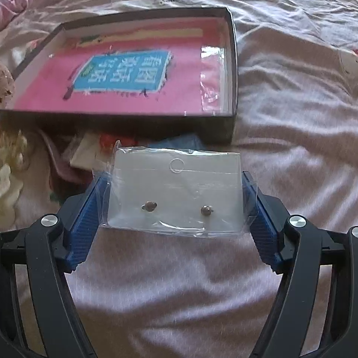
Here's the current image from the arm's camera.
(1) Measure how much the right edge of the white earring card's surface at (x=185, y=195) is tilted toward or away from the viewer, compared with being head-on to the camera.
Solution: 0°
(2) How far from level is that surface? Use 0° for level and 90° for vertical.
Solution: 14°
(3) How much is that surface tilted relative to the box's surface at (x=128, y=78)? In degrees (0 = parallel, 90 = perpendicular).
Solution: 13°
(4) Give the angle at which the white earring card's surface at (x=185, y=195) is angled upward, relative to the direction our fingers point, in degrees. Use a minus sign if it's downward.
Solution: 44
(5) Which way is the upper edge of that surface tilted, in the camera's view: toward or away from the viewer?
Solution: away
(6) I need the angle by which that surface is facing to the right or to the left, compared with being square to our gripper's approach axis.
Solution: 5° left
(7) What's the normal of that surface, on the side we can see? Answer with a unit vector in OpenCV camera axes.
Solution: [-0.03, -0.23, -0.97]
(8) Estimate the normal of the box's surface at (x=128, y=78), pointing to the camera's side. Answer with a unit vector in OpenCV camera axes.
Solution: [-0.09, -0.44, -0.89]
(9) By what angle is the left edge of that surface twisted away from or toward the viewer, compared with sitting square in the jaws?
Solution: 7° away
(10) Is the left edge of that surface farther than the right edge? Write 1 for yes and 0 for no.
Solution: 1
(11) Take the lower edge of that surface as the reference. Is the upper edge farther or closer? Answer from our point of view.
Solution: farther
